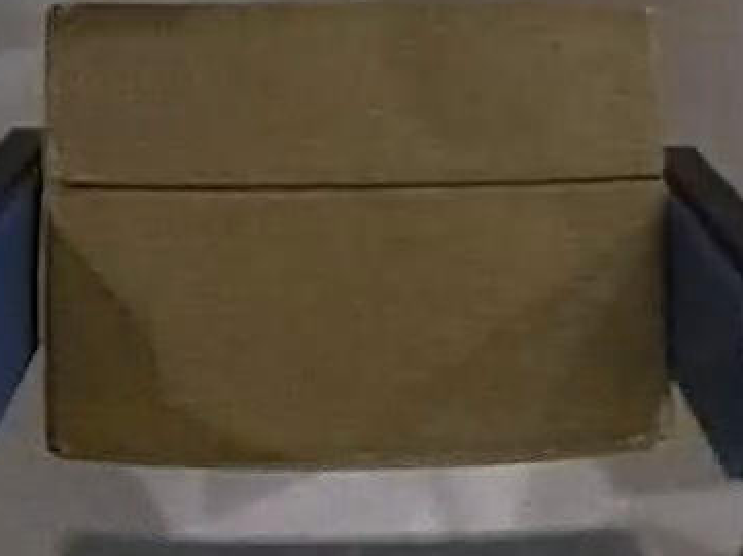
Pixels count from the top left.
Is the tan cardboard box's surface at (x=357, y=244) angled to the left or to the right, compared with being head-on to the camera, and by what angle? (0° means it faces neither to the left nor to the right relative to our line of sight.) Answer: 3 degrees right
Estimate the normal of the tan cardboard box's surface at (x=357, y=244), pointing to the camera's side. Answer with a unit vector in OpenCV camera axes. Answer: x=0.06, y=0.01, z=-1.00
